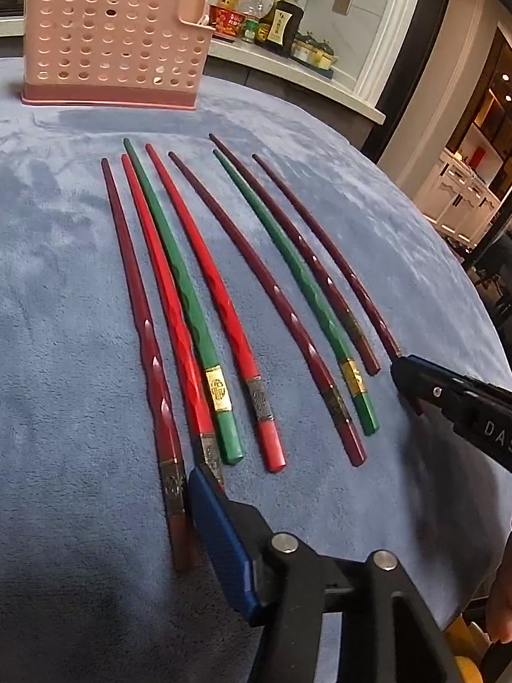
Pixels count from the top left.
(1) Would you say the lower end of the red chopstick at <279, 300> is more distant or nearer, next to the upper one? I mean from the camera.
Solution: nearer
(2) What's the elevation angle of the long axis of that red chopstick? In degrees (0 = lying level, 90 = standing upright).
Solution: 0 degrees
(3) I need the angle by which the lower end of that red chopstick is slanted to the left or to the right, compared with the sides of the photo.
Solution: right by 32 degrees
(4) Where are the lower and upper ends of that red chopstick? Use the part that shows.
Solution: <360, 464> and <169, 153>
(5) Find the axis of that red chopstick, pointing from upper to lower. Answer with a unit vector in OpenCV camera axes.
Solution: x=0.44, y=0.82, z=-0.36
